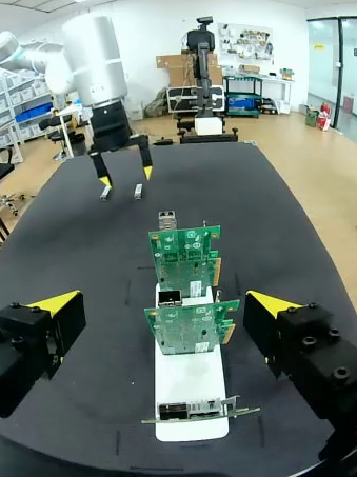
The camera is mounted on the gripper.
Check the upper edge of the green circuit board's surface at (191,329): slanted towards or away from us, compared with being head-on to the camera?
towards
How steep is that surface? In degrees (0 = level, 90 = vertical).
89 deg
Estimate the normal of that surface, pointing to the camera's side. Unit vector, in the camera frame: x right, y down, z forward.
x=0.05, y=0.71, z=-0.70
